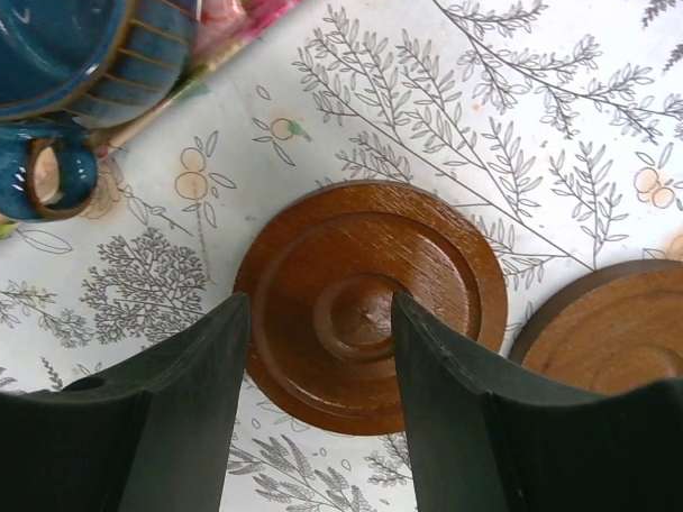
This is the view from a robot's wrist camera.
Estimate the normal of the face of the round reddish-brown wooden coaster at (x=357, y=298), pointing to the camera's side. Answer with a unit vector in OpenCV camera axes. (0.00, 0.28, -0.96)
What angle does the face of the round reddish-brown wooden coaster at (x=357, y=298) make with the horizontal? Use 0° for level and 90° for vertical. 2 deg.
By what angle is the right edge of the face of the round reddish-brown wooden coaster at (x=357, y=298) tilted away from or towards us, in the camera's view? 2 deg away from us.
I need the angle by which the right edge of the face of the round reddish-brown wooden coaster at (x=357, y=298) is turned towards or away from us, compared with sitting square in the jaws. 2 deg towards us.
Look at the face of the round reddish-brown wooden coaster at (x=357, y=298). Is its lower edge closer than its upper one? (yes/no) No.
